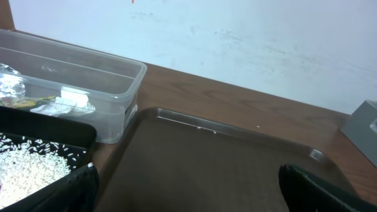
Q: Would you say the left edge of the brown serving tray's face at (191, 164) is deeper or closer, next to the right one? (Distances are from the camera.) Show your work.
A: Normal (right, down, forward): (0.23, -0.82, -0.53)
Result: Closer.
